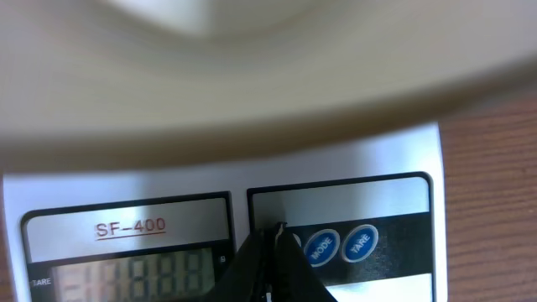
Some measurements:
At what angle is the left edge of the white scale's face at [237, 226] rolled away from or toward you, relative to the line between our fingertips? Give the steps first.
Normal (right, down, forward): x=0.08, y=0.04, z=-1.00
Line between the fingertips: x=1.00, y=0.01, z=-0.01
Result: 5° toward

